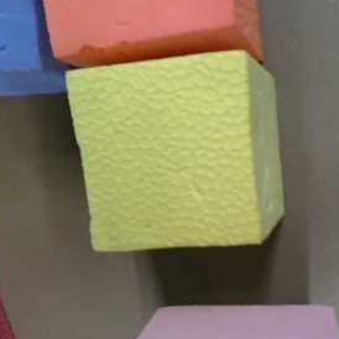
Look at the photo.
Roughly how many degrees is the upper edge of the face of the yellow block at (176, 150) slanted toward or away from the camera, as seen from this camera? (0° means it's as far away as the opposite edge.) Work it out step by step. Normal (right, down, forward): x=-0.35, y=0.06, z=-0.93
Result: Toward the camera by 1 deg
